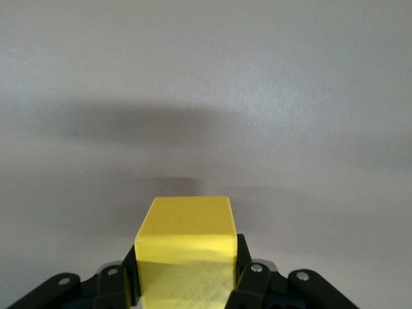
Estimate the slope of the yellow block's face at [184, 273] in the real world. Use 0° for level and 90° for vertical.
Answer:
3°
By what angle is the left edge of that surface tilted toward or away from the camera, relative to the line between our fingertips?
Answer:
Toward the camera by 1°
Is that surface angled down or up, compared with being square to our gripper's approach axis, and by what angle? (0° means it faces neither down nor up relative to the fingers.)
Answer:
Down by 4°
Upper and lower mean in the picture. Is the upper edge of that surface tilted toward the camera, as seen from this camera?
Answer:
Yep
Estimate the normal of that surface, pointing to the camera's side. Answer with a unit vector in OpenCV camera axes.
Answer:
(0.03, 0.18, -0.98)
